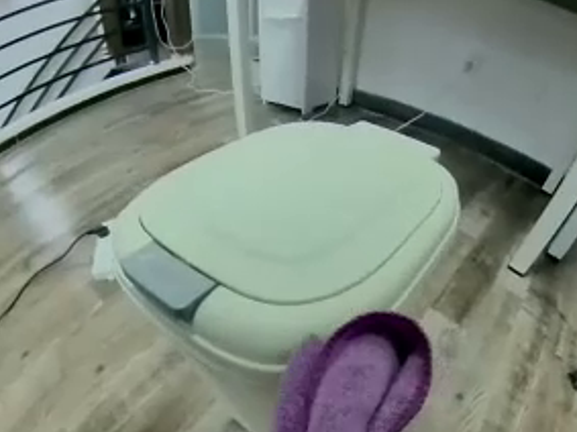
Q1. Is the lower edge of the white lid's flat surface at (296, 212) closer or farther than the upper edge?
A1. Closer.

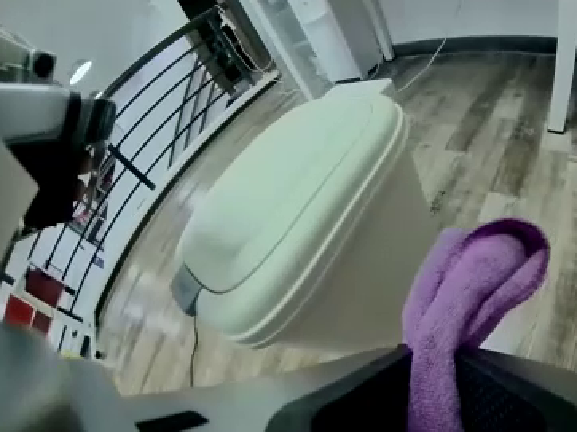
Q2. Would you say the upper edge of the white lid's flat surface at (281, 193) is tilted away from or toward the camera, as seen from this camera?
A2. Away.

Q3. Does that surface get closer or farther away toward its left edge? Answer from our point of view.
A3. Farther away.

